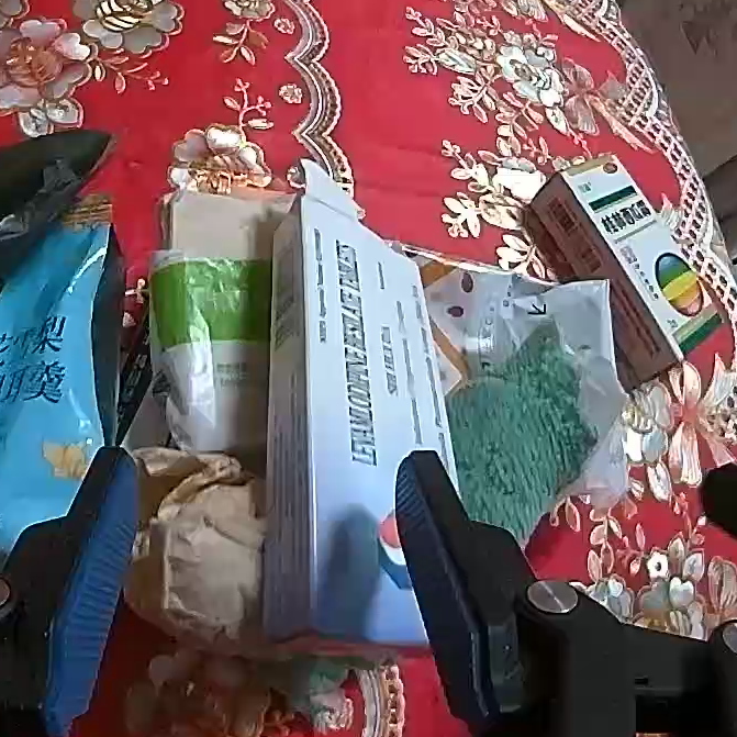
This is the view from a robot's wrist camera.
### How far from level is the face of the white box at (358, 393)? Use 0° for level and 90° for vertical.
20 deg

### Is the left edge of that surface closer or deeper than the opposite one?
closer

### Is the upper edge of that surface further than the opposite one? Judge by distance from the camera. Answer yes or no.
yes

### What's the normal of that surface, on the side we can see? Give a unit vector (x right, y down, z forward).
x=0.64, y=-0.42, z=-0.64

